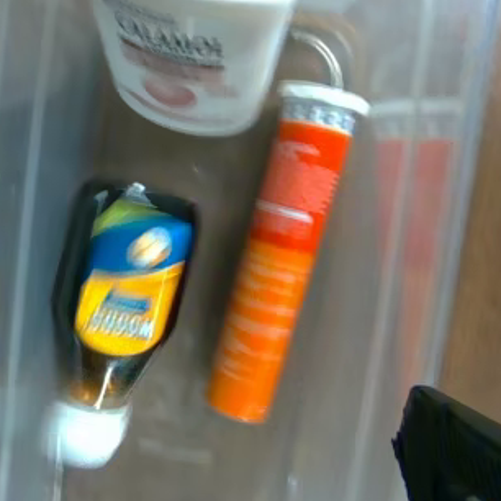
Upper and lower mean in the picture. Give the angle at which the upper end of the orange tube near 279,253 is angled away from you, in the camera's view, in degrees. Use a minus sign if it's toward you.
-6
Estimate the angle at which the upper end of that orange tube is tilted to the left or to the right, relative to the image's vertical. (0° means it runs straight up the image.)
17 deg right
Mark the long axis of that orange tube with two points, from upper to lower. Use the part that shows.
331,87 and 228,416
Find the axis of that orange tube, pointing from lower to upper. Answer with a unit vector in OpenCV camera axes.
[0.29, -0.95, -0.10]
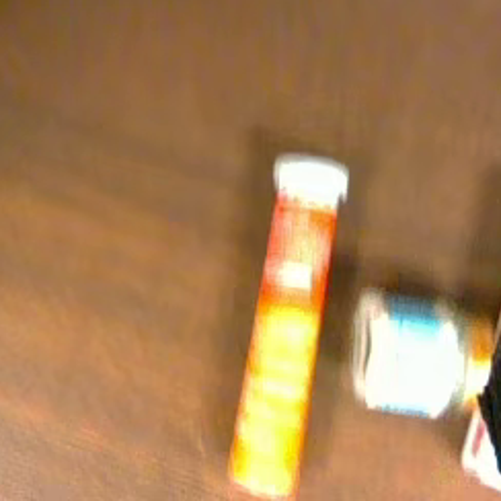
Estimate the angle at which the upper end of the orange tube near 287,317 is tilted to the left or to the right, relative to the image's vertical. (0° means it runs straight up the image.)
9 deg right
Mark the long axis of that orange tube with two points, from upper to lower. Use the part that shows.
313,157 and 258,494
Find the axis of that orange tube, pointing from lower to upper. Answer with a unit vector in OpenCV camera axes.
[0.18, -0.98, 0.08]
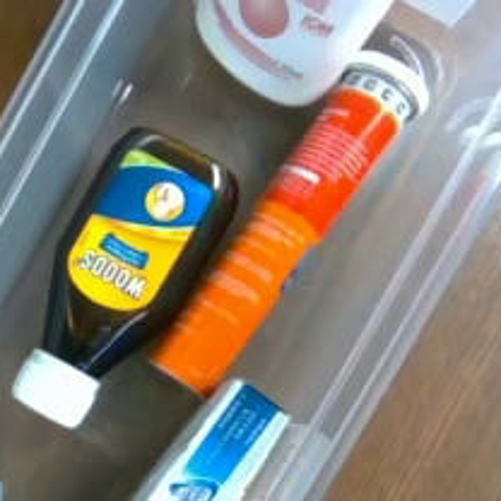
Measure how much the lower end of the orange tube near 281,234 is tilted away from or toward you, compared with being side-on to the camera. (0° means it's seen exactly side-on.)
18 deg toward
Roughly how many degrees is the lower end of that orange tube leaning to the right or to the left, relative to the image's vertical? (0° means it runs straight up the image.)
36 deg left
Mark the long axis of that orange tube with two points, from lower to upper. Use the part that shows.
176,379 and 404,65
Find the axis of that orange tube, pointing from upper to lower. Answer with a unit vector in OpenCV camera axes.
[-0.56, 0.79, -0.26]
